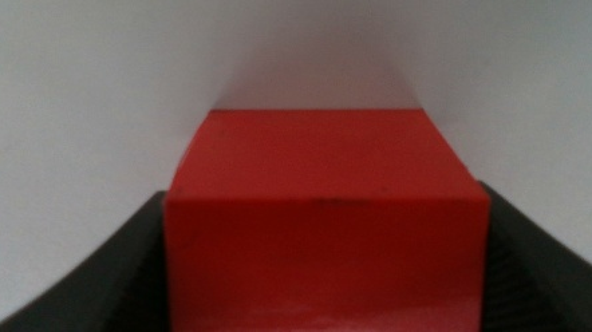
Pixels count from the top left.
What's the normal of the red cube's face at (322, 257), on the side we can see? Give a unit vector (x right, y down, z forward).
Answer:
x=0.09, y=0.28, z=-0.95
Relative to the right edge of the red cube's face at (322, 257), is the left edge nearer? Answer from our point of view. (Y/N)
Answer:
Y
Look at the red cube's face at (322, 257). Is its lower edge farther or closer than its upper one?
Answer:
farther
